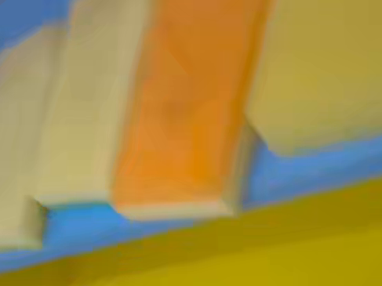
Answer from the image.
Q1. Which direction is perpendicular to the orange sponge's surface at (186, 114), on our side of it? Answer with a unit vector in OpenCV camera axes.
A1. (-0.62, -0.45, -0.64)

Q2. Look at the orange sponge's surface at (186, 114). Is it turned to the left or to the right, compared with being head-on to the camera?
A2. To the left.

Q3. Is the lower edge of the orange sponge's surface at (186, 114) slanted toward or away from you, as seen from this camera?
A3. Toward me.

